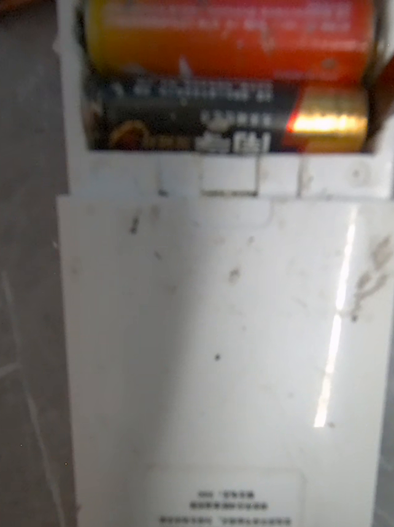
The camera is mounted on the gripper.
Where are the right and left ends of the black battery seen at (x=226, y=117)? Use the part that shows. (x=368, y=121) and (x=84, y=113)
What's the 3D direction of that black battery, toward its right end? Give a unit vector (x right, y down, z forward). [1.00, 0.02, -0.08]
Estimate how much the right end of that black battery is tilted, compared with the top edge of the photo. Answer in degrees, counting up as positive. -2
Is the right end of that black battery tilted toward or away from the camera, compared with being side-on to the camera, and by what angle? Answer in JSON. {"direction": "toward", "degrees": 1}
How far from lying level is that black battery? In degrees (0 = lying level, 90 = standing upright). 11°
